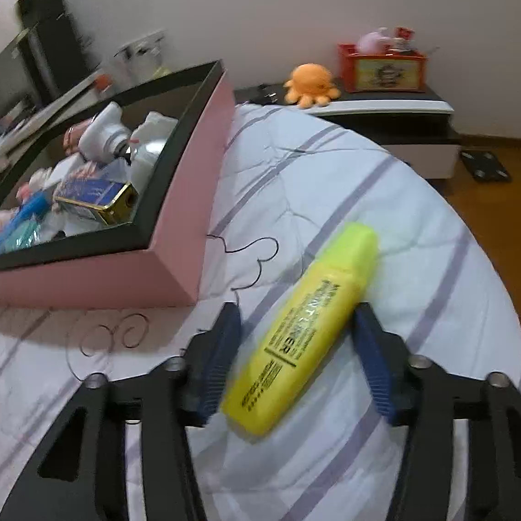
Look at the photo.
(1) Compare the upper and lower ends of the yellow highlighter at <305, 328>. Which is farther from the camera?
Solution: the upper end
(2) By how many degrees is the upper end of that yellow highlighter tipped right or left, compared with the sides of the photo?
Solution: 33 deg right
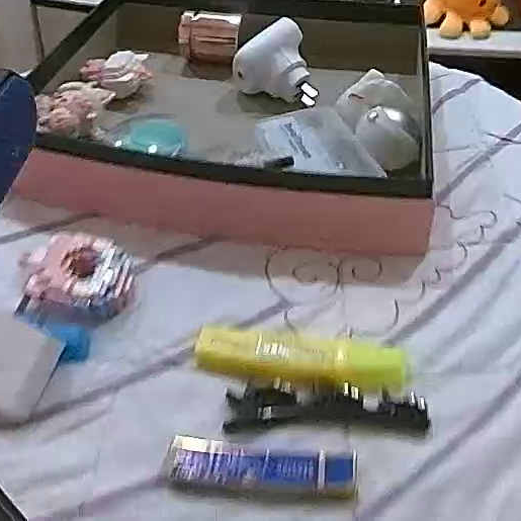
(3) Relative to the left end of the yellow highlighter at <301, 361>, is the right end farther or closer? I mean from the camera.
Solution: closer
